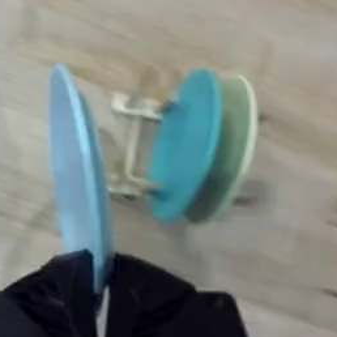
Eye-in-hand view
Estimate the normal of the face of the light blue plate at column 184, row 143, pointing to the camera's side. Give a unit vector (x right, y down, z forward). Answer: (-0.91, -0.23, -0.34)
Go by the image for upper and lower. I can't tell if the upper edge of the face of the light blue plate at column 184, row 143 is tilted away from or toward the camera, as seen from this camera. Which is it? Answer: away
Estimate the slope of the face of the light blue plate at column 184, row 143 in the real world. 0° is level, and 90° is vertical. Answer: 81 degrees
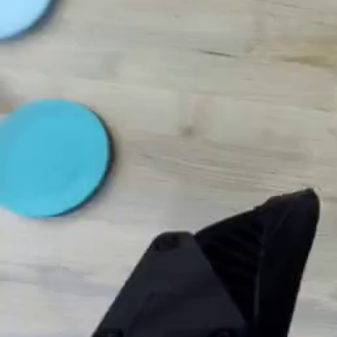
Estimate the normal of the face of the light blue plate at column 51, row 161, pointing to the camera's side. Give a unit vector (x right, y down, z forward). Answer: (-0.45, -0.16, -0.88)
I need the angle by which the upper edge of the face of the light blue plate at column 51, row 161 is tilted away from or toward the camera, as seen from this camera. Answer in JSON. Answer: {"direction": "away", "degrees": 12}
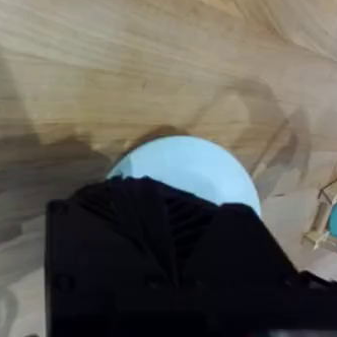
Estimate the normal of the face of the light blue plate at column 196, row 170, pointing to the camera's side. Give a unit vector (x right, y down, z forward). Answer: (0.48, 0.09, -0.87)
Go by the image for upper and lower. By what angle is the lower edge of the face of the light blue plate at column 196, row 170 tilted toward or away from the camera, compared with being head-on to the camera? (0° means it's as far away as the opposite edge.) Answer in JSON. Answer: {"direction": "away", "degrees": 6}
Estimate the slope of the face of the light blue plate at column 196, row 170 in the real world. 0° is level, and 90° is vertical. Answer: 32 degrees
